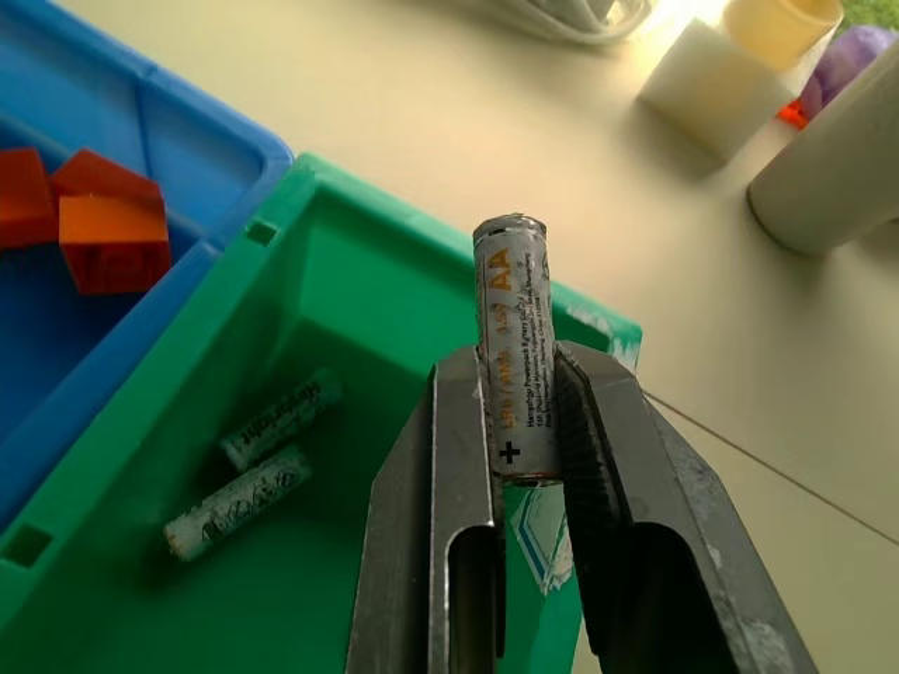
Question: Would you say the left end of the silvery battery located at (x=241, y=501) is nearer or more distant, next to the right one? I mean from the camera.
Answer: Nearer

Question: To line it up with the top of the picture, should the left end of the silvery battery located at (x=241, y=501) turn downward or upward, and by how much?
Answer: Turn it 34 degrees up

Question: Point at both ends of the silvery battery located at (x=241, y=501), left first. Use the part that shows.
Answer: (x=170, y=549) and (x=305, y=458)

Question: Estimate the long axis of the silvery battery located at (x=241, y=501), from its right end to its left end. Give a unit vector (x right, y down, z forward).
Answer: [-0.68, 0.44, -0.58]

